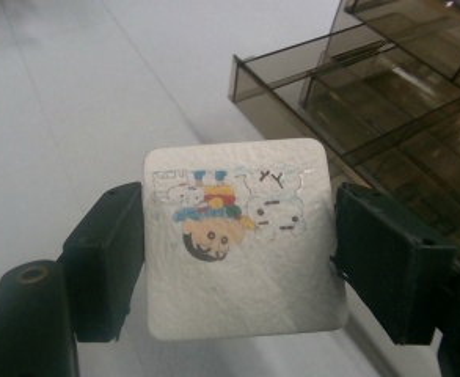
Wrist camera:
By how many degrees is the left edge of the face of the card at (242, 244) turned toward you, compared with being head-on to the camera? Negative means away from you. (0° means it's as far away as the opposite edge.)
6
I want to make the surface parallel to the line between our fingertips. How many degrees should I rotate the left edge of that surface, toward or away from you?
0°
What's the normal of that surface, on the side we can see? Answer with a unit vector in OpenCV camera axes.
[0.06, -0.15, -0.99]
